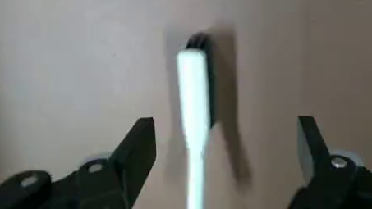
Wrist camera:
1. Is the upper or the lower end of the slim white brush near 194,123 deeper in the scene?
lower
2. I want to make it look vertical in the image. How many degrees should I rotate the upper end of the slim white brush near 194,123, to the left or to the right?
turn it right by 3 degrees
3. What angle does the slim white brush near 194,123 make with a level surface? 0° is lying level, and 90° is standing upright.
9 degrees
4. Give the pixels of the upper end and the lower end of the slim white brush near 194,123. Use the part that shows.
191,48 and 199,208
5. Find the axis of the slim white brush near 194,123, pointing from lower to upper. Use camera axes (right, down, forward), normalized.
(-0.07, -0.79, -0.61)
